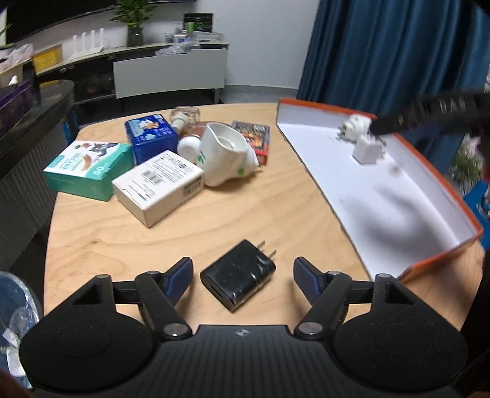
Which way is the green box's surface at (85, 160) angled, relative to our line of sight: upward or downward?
up
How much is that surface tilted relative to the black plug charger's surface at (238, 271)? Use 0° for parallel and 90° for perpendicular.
6 degrees
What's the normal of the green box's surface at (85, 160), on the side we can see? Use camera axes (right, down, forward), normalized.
(0.14, -0.72, -0.68)
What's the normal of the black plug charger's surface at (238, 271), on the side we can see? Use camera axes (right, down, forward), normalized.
(0.12, -0.64, -0.76)
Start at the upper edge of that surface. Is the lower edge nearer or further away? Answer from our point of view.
nearer
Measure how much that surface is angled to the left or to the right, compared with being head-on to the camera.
right by 6 degrees
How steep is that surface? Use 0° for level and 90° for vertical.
7 degrees
